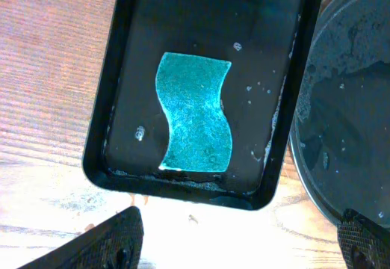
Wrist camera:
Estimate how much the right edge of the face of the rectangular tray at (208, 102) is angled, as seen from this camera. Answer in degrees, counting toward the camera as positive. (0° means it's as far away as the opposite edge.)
-8
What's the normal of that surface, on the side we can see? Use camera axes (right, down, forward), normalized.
x=0.08, y=0.09, z=-0.99
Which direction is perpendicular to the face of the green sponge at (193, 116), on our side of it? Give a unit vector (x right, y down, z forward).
x=0.07, y=0.10, z=-0.99
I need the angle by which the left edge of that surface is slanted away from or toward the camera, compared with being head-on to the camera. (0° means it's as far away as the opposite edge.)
4 degrees toward
